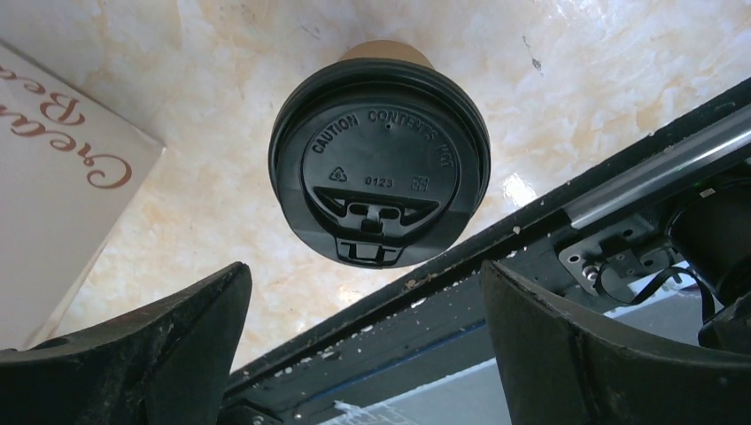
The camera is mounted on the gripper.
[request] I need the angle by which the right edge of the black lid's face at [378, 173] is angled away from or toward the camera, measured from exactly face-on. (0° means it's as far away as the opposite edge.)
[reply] Toward by 2°
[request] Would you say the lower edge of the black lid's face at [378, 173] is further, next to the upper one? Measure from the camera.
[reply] Yes
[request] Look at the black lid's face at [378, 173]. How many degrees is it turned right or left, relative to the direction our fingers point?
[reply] Left by 3°
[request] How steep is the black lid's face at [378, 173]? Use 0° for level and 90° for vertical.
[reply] 1°
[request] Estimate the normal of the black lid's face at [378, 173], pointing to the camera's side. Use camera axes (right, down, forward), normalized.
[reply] [-0.04, 0.61, -0.79]
